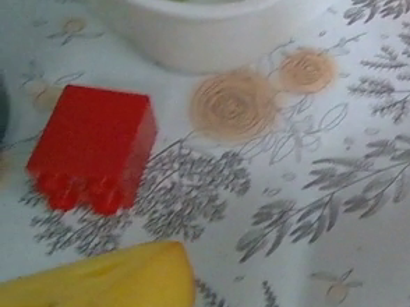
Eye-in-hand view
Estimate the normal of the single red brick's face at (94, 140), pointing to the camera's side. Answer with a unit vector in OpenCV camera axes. [-0.05, -0.43, -0.90]
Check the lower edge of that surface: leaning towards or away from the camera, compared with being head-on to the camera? Towards the camera.
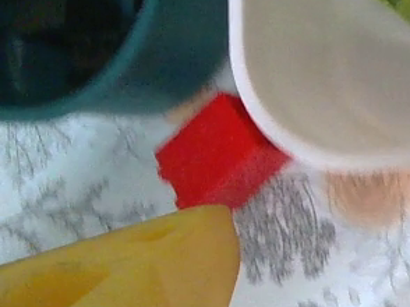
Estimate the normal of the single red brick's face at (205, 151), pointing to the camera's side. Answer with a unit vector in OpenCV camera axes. [-0.61, -0.08, -0.79]
